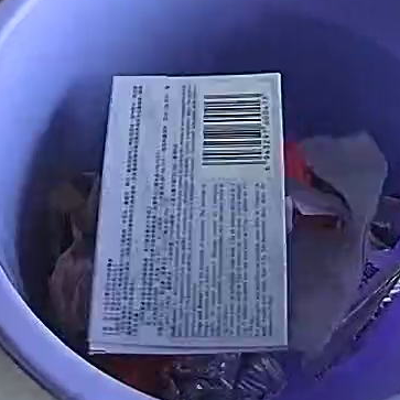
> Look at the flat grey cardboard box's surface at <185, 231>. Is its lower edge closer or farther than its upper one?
closer
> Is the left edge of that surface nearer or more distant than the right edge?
nearer
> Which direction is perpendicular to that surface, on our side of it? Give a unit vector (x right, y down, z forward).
x=0.20, y=-0.27, z=-0.94
